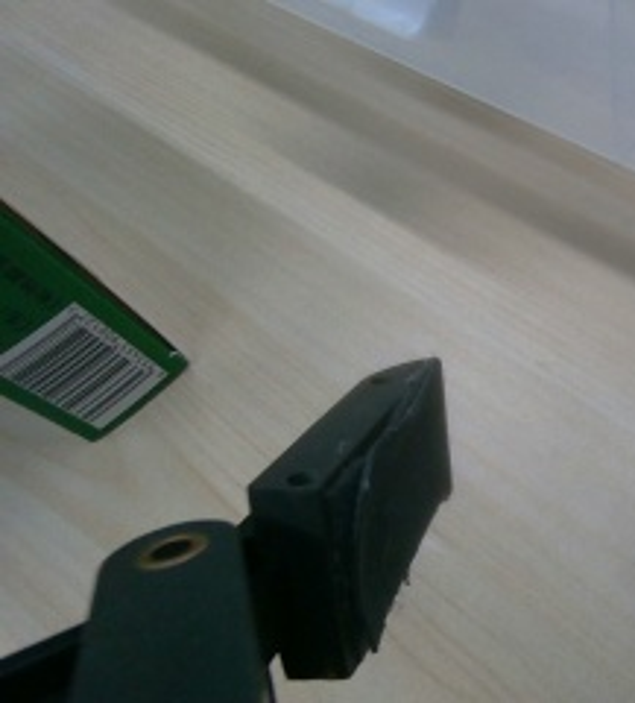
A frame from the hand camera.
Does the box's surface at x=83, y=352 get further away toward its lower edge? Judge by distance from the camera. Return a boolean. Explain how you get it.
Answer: Normal (right, down, forward): (0.63, 0.55, -0.55)
Result: True
